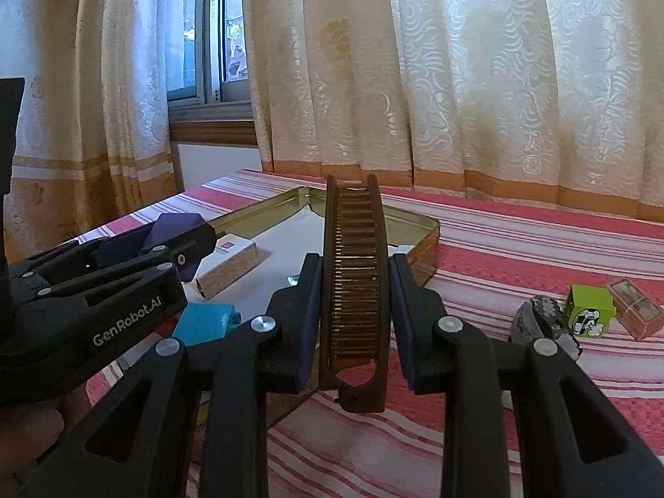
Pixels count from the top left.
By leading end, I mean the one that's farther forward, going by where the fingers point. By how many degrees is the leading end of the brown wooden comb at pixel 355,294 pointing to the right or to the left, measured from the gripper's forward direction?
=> 0 degrees
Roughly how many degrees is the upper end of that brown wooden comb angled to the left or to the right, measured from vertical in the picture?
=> 0 degrees
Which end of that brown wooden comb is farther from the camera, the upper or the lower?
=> upper
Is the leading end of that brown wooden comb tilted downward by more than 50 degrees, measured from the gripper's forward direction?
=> no
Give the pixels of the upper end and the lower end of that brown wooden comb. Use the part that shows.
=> 355,175 and 355,412
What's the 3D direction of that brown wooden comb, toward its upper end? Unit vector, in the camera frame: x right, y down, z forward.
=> [0.04, -0.87, 0.48]
